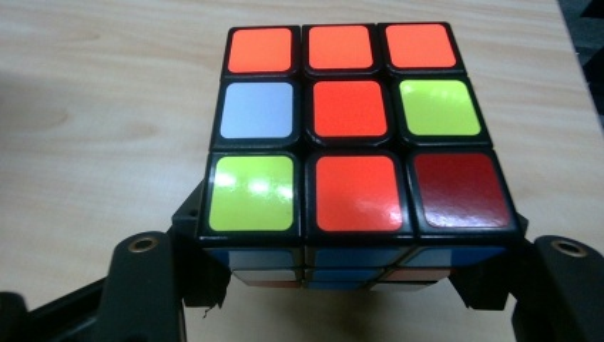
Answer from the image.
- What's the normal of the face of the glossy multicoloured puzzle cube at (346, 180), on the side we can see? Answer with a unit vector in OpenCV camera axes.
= (-0.04, -0.43, -0.90)
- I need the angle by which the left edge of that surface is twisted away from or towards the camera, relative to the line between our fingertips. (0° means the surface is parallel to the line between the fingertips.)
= away from the camera by 3 deg
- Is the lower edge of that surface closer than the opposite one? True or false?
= true
